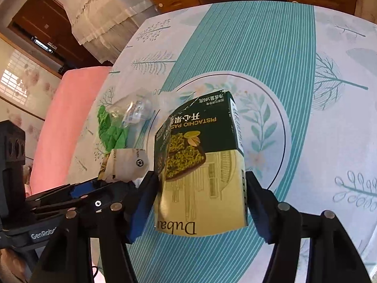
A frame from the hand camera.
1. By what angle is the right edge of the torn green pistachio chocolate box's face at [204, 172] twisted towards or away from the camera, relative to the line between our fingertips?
towards by 16 degrees
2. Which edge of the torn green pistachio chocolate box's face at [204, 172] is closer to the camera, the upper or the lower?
lower
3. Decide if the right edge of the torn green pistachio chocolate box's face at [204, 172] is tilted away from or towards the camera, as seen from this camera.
towards
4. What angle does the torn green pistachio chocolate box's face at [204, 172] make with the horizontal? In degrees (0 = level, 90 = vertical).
14 degrees
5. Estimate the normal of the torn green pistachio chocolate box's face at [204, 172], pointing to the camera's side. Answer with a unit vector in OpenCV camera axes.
[-0.34, -0.46, -0.82]
